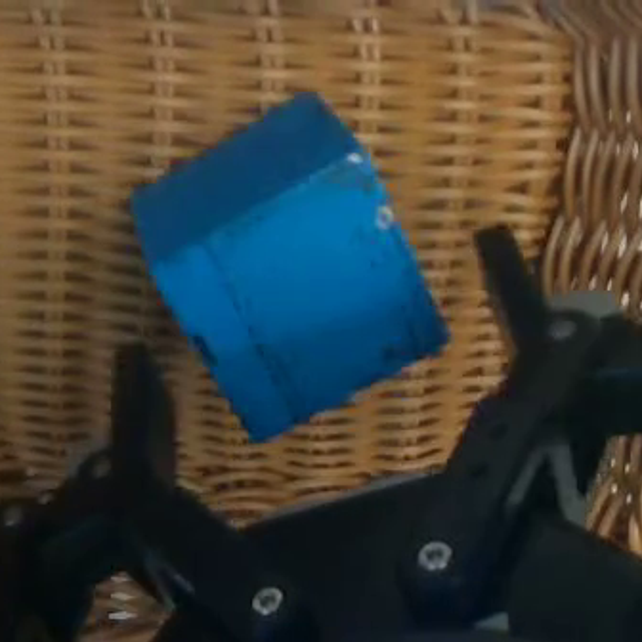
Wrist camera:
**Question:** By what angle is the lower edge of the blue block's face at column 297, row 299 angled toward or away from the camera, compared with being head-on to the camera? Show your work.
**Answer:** Normal (right, down, forward): x=0.19, y=0.41, z=-0.89
Result: away from the camera by 24°

